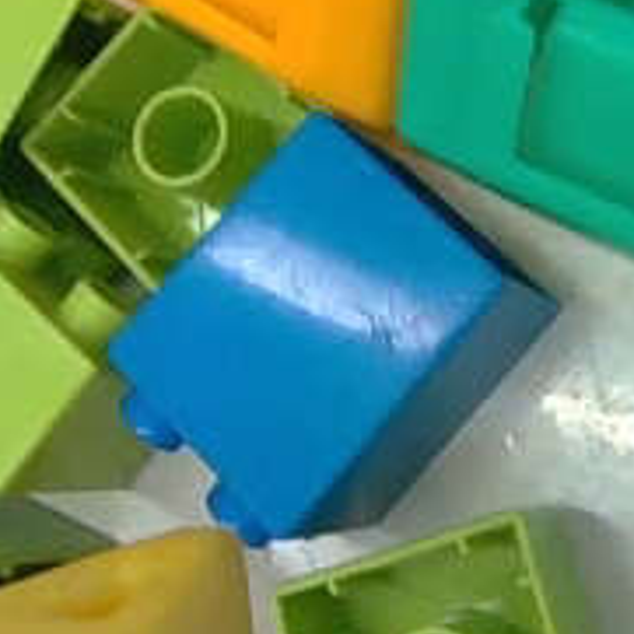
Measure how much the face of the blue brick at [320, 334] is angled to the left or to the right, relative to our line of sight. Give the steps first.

Normal (right, down, forward): (-0.34, -0.07, -0.94)
Result: To the left by 20 deg.

